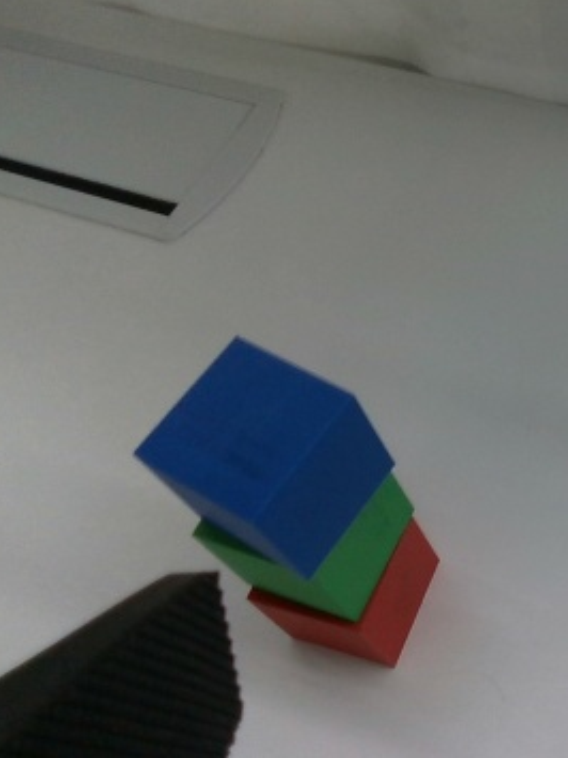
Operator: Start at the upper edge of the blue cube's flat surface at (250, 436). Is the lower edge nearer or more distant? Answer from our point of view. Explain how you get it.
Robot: Normal (right, down, forward): [-0.32, -0.51, -0.80]
Result: Nearer.
